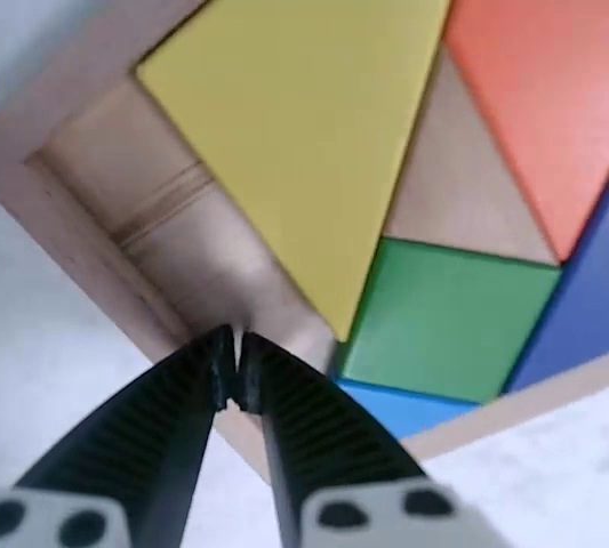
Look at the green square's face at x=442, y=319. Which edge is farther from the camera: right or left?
right

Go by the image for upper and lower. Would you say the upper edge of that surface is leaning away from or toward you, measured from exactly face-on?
toward

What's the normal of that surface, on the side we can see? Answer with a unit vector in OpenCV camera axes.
x=0.07, y=0.49, z=-0.87

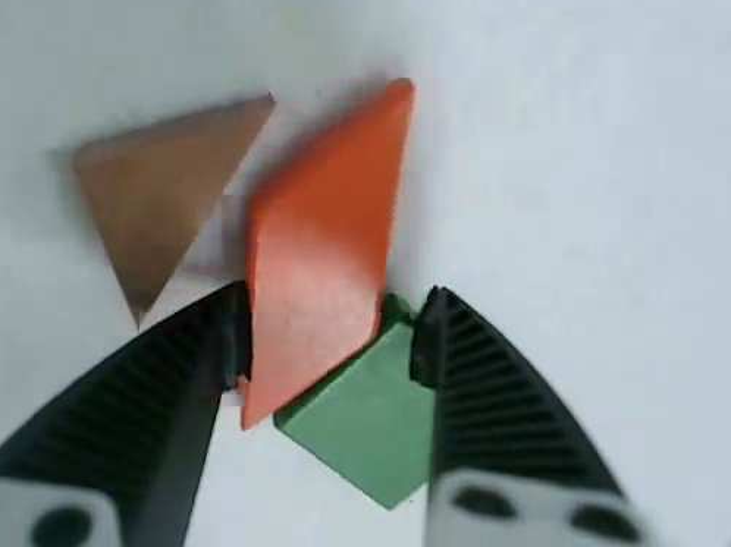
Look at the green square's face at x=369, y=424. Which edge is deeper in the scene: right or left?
right

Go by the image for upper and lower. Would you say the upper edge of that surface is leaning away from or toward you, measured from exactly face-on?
toward

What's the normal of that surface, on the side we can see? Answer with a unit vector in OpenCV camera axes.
x=0.19, y=0.50, z=-0.84

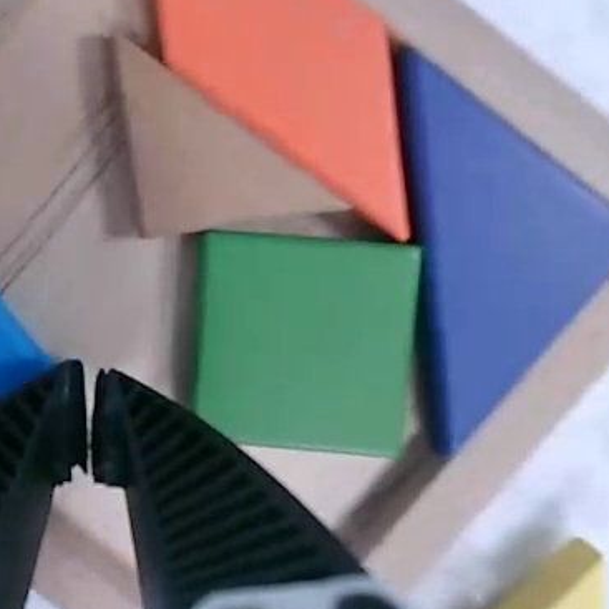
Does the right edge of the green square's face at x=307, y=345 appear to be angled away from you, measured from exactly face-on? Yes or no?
yes

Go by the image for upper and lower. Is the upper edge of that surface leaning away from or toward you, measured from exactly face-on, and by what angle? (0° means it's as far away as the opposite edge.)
11° toward

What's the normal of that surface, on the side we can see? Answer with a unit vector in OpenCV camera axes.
x=0.18, y=0.13, z=-0.97

